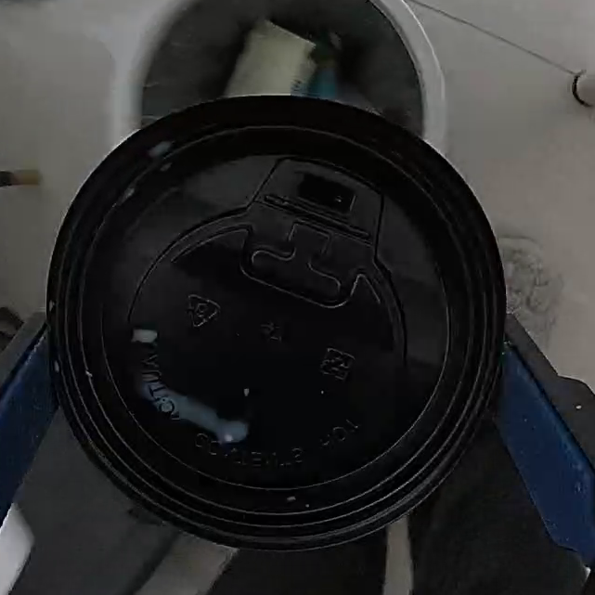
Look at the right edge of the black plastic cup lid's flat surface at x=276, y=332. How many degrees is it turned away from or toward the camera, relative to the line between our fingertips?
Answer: 3° toward
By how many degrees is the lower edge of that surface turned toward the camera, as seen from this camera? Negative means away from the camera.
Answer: -4
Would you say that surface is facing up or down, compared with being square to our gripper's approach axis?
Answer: up
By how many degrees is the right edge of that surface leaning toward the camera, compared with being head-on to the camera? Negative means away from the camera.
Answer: 3
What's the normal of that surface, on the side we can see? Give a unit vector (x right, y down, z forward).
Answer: [-0.01, 0.01, -1.00]
